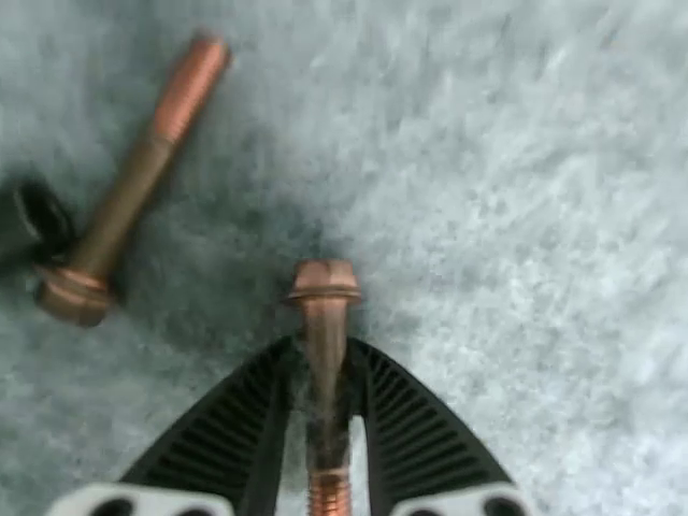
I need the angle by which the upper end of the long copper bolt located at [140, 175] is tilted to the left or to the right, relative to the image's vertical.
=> right by 29°
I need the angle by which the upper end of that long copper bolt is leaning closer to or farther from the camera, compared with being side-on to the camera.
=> farther by 2°
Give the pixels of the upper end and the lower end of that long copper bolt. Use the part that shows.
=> [217, 37] and [61, 318]
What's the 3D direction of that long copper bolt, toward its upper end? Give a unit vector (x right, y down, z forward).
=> x=0.45, y=-0.89, z=0.08
